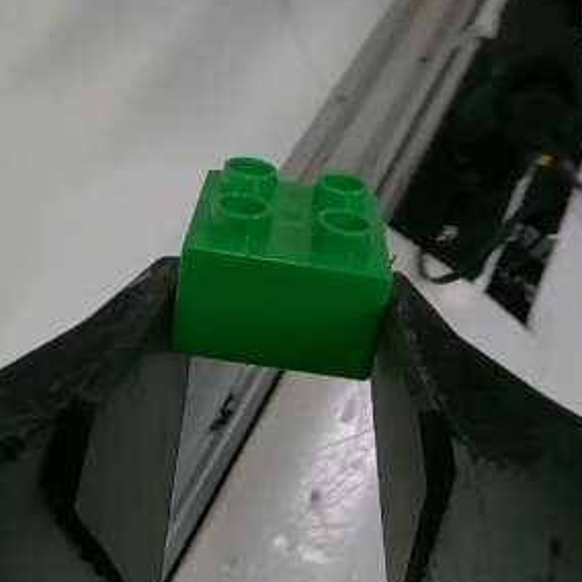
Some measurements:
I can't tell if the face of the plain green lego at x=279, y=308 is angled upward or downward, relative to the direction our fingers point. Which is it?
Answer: Up.
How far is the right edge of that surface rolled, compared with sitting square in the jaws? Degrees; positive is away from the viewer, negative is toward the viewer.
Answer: 1
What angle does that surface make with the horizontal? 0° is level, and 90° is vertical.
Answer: 54°.
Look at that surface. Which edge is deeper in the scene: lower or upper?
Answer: Lower.
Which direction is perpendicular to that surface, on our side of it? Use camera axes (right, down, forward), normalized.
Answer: [-0.01, 0.51, -0.86]
